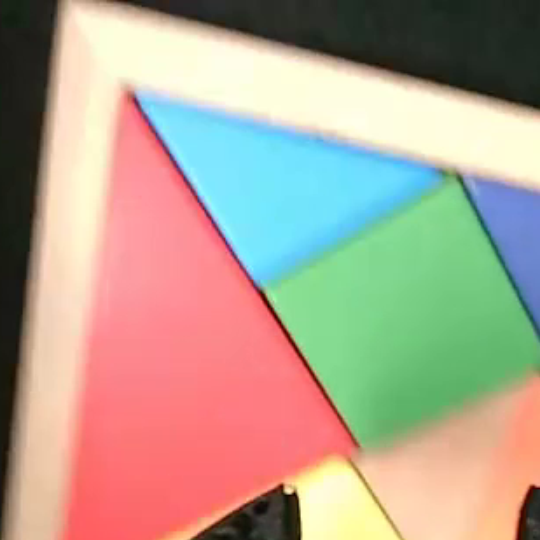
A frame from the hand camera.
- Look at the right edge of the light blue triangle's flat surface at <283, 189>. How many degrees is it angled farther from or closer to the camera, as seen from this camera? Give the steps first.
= Normal (right, down, forward): (-0.10, 0.22, -0.97)
Result: 5° closer to the camera
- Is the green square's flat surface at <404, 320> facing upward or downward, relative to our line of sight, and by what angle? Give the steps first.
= Normal (right, down, forward): (-0.16, 0.20, -0.97)
Result: 15° downward
